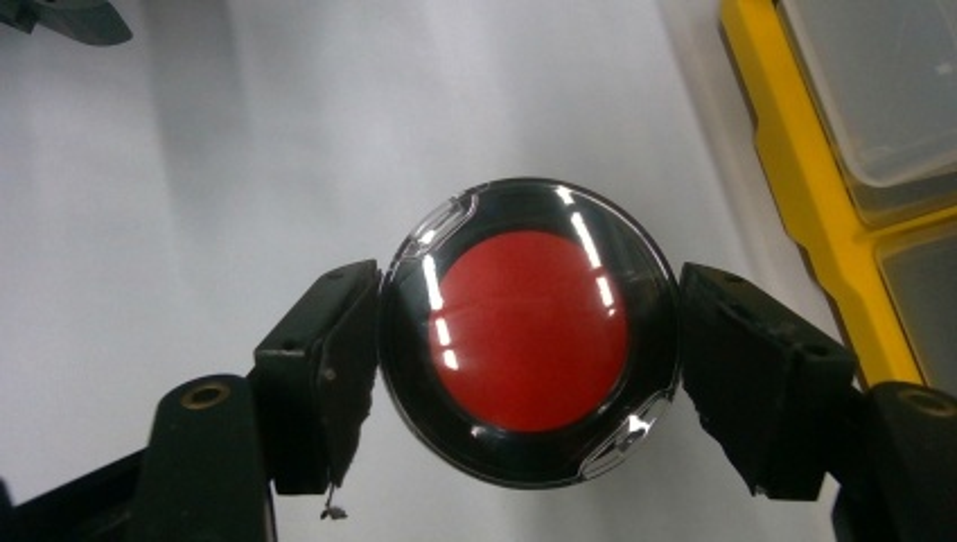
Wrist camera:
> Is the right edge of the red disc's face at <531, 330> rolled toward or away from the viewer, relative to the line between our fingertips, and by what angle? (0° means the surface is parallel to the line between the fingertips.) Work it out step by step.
Normal (right, down, forward): x=-0.03, y=-0.13, z=-0.99
Line between the fingertips: x=1.00, y=0.01, z=0.01
Result: Toward the viewer by 2 degrees.
